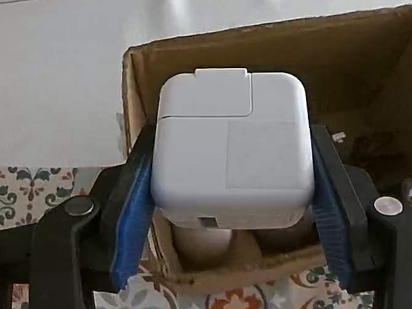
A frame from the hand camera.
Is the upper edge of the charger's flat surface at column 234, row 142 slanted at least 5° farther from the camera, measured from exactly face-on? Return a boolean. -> True
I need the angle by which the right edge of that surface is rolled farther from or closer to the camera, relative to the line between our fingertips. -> 1° farther from the camera.
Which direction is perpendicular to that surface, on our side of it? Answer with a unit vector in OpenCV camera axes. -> x=-0.03, y=-0.25, z=-0.97
